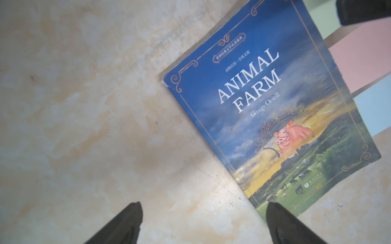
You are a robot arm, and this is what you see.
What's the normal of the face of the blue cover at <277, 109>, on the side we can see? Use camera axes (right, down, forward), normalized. [0.07, 0.09, -0.99]
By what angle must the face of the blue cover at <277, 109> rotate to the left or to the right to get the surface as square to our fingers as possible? turn it 5° to the left
